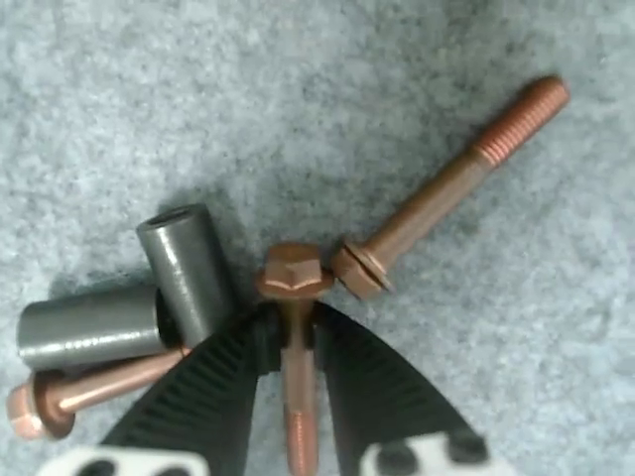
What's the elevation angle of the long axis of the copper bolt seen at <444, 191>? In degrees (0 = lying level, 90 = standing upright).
6 deg

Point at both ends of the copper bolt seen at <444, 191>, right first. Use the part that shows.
<562, 80> and <344, 284>

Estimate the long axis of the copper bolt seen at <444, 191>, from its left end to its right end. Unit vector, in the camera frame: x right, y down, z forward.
x=0.73, y=-0.69, z=-0.03

